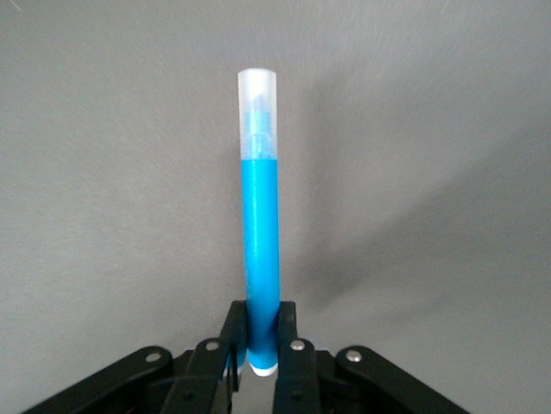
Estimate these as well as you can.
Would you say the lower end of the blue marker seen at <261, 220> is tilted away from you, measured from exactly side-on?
yes

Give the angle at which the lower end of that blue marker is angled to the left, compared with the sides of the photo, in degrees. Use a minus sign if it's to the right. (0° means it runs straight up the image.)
-2

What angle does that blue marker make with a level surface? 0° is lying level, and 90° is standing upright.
4°

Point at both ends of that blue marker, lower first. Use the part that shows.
<266, 375> and <256, 69>

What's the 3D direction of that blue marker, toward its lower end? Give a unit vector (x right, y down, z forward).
[0.03, 1.00, 0.08]

